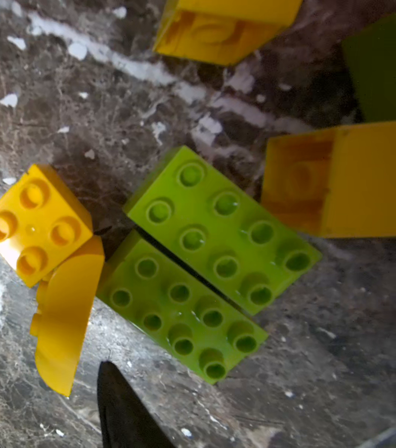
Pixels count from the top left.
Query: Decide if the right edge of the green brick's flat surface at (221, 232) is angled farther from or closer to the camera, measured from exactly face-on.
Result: farther
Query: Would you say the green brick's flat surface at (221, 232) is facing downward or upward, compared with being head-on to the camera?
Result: down
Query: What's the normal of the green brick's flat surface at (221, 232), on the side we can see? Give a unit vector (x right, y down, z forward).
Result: (0.38, 0.20, -0.90)
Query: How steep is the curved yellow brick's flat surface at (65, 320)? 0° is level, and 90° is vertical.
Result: 1 degree
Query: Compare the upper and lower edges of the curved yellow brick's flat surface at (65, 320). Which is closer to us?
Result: upper
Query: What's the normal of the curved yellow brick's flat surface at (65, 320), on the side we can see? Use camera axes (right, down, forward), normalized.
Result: (0.36, 0.20, -0.91)
